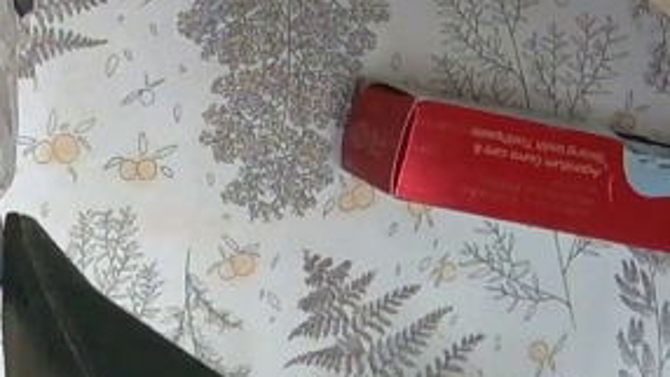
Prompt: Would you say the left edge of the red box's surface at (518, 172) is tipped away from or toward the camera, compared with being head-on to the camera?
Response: toward

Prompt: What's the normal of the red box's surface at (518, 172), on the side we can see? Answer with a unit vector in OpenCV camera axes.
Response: [0.37, 0.17, -0.91]

